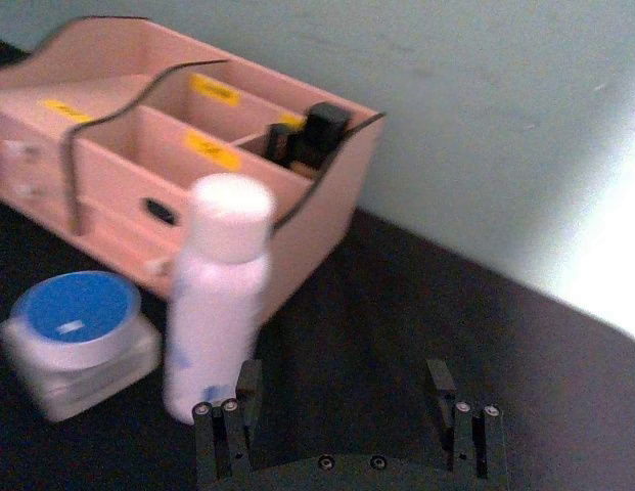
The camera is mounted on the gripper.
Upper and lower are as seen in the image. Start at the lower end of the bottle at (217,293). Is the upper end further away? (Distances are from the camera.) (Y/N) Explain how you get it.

Ends: upper (242,175); lower (191,423)
Axis, lower to upper (right, down, forward): (0.28, -0.82, -0.49)
Result: N

